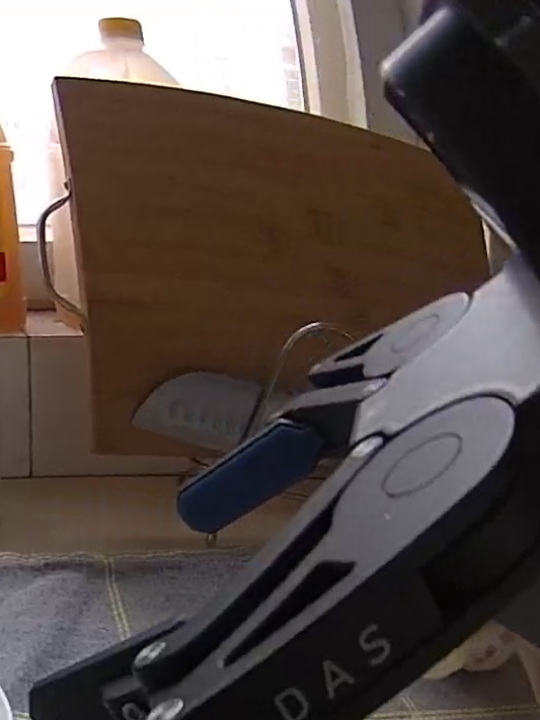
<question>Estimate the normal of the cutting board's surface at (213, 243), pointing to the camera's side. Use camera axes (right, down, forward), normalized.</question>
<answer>(0.46, -0.08, -0.88)</answer>
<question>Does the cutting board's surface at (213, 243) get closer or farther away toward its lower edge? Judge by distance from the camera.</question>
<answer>closer</answer>
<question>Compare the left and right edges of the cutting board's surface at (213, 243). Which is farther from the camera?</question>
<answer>the right edge</answer>
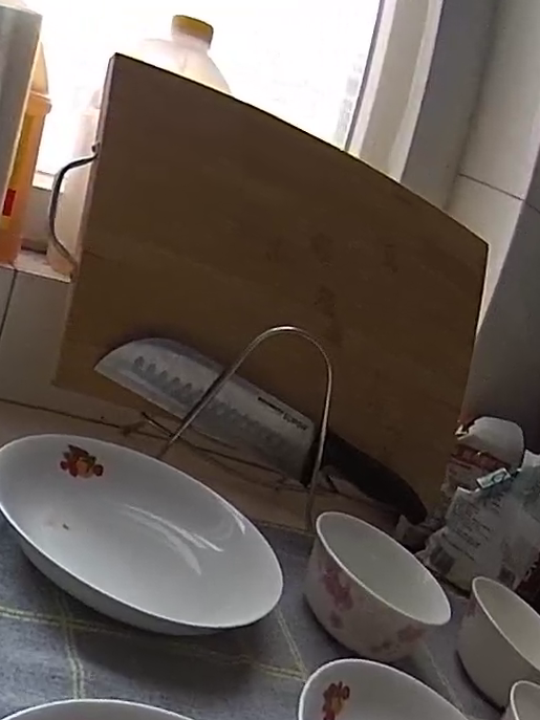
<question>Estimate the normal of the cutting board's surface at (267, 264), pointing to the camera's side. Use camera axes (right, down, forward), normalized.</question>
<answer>(0.50, 0.05, -0.86)</answer>
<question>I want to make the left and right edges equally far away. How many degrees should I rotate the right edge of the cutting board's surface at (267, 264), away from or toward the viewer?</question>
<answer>turn it toward the viewer by 30 degrees</answer>
